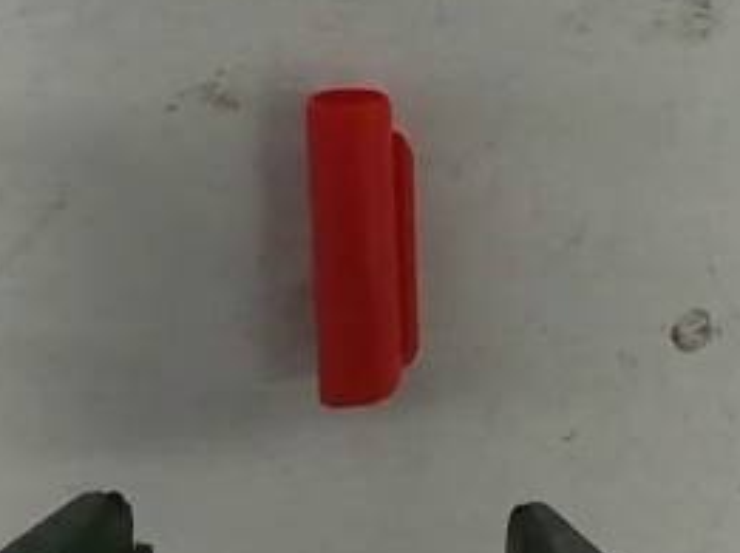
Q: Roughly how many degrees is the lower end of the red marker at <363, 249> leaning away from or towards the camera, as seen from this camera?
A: 17 deg away.
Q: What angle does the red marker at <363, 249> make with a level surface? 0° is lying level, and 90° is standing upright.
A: 3 deg.
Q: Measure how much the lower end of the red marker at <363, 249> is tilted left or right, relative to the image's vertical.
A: 3 deg right.
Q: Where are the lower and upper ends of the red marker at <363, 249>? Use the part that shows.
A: <371, 405> and <354, 89>
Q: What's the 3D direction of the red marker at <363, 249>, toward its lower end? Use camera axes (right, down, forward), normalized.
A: [0.05, 0.95, 0.32]
